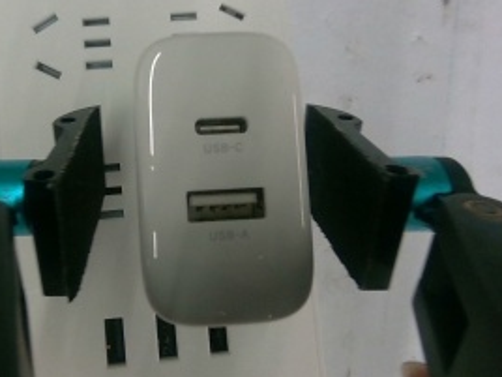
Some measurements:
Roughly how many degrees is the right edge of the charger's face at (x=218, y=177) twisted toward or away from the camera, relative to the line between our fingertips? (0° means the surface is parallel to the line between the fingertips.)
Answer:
Toward by 1 degree
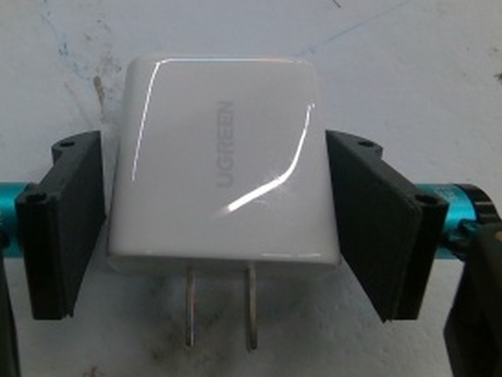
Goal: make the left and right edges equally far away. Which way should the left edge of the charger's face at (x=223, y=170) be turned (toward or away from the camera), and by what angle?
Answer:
Turn it away from the camera by 7 degrees
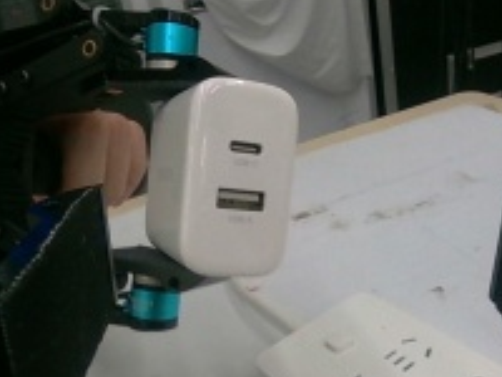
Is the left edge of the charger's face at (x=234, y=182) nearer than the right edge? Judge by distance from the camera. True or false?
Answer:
True
